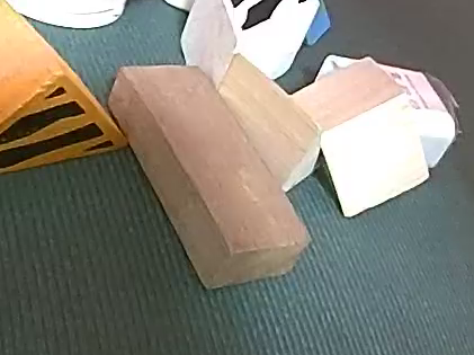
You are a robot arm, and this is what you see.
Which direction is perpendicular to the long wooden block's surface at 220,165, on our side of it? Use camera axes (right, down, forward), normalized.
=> x=0.46, y=-0.66, z=-0.60
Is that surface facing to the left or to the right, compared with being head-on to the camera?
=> Right.
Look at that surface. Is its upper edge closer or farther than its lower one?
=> Farther.
